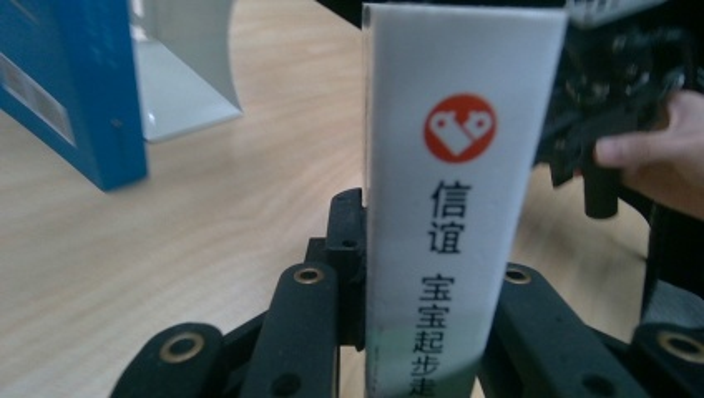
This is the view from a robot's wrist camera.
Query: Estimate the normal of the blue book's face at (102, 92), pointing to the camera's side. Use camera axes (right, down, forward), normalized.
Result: (0.71, 0.62, -0.33)
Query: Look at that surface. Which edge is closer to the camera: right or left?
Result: left
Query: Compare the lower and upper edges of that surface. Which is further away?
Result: lower
